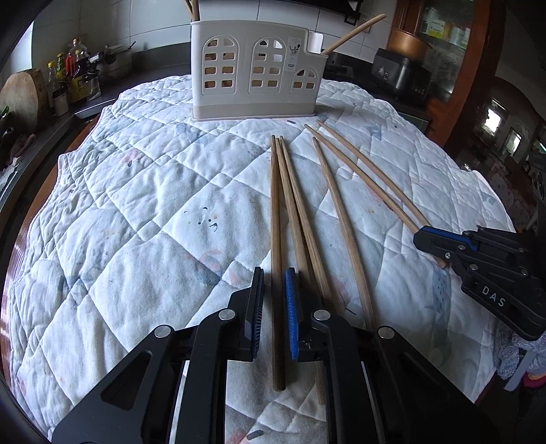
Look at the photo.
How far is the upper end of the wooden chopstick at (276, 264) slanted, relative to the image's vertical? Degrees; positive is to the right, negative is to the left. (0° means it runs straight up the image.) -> -1
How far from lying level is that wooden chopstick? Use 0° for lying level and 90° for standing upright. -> 0 deg
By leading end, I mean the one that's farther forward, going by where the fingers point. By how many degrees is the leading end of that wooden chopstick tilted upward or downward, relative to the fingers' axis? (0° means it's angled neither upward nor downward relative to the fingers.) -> 36 deg upward
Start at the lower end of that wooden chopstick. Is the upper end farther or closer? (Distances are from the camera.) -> Farther
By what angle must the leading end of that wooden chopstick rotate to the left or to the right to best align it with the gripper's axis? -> Turn it 1 deg to the right
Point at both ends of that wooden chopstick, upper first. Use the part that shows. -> (273, 136) and (279, 391)
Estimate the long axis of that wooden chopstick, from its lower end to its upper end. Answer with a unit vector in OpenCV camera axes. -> x=-0.01, y=-0.78, z=0.63
